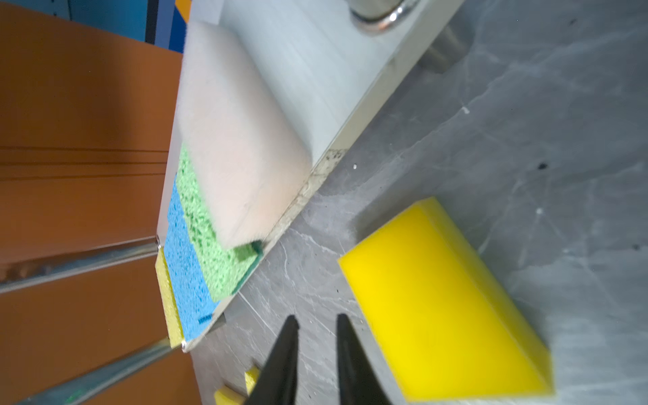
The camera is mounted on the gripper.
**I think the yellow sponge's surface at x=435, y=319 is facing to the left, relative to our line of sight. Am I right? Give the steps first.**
Normal (right, down, forward): (-0.70, 0.17, -0.69)
Result: yes

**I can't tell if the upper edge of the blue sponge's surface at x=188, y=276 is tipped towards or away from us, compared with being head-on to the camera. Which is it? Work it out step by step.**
Normal (right, down, forward): (-0.69, 0.14, -0.71)
Result: towards us

